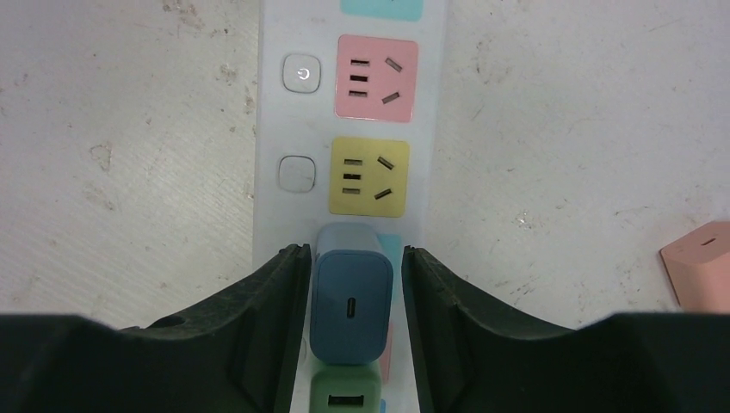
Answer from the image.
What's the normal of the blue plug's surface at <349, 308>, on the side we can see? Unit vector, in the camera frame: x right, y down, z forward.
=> [0.07, 0.11, -0.99]
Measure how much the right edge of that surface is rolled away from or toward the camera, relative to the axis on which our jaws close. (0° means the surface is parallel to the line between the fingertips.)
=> 3 degrees away
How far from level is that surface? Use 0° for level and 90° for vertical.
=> 4 degrees
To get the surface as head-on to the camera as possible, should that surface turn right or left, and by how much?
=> turn it 2 degrees left
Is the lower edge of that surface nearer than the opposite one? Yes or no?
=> no
